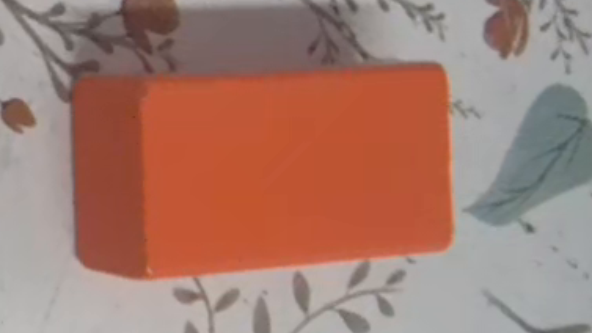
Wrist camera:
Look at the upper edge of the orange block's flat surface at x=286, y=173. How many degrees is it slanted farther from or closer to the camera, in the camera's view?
7° closer.

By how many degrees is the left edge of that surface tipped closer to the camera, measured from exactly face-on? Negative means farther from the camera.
48

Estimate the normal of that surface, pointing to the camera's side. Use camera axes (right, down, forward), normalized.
x=0.74, y=0.08, z=-0.67

